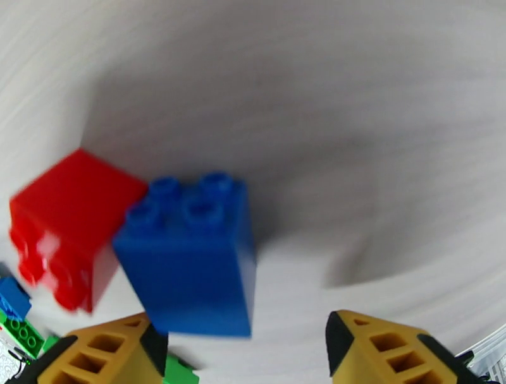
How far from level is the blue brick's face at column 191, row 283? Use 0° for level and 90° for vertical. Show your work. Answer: Normal (right, down, forward): [-0.05, 0.44, -0.90]
Up: [-0.06, 0.47, -0.88]
Result: 2 degrees
